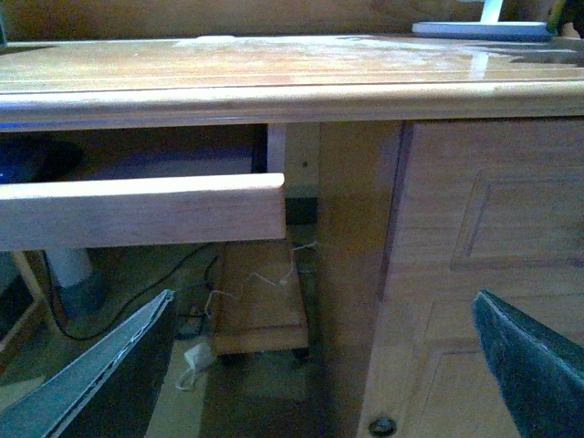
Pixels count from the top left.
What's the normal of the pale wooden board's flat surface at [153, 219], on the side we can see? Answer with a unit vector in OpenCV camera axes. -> [0.10, 0.37, -0.92]
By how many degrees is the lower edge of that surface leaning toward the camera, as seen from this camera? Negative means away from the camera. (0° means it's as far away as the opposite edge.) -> -22
